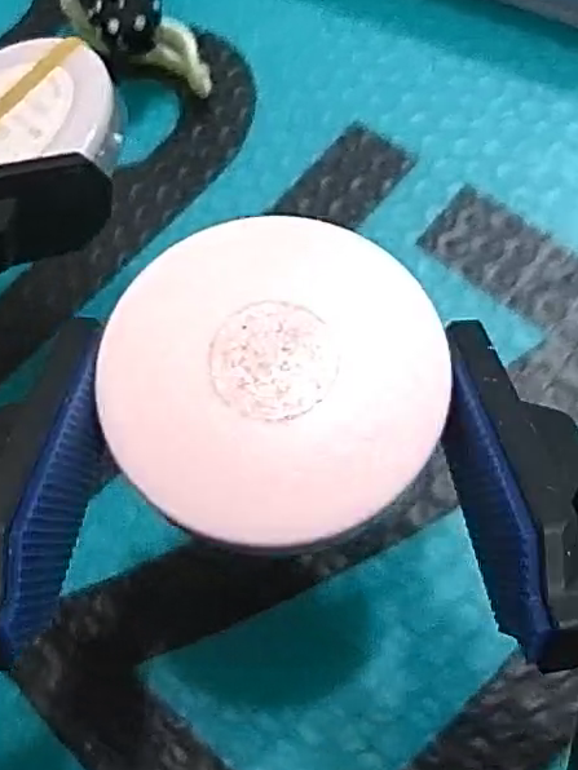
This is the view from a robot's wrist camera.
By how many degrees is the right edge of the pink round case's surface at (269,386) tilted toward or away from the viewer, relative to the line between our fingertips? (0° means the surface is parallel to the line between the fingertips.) 3 degrees toward
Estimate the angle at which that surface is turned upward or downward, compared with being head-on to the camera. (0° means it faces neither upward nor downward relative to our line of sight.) 20 degrees up
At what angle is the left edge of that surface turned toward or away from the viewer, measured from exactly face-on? 4 degrees away
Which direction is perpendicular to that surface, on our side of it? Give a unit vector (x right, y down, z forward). [-0.04, -0.34, -0.94]
